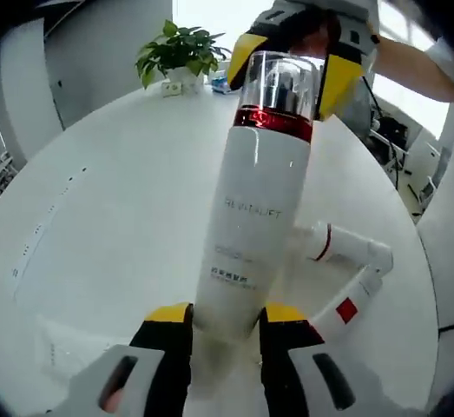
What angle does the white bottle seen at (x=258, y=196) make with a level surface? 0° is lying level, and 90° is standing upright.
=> 47°
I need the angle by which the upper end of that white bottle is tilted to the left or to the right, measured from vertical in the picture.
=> right by 13°
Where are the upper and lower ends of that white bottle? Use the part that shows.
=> (x=285, y=54) and (x=217, y=338)
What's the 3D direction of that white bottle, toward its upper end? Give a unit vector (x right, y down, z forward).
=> [0.23, -0.97, -0.10]
